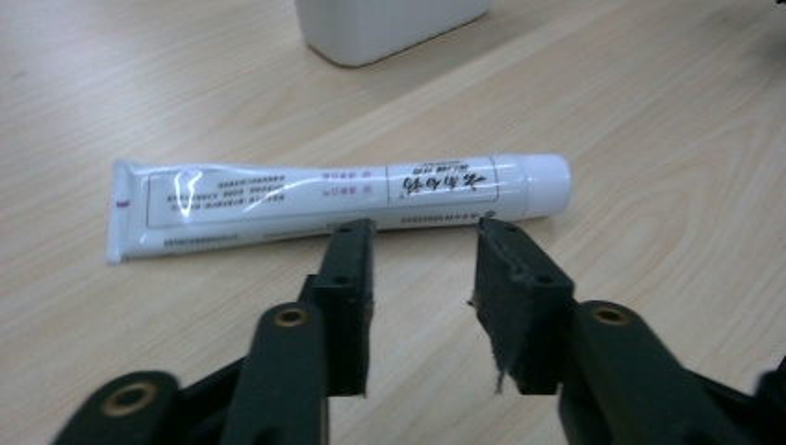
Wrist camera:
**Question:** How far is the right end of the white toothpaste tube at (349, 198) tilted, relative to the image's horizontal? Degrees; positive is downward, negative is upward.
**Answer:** -4

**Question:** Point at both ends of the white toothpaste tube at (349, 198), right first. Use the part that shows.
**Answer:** (570, 184) and (101, 214)

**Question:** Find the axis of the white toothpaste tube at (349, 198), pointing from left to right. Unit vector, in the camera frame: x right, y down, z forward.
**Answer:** [1.00, -0.06, -0.02]

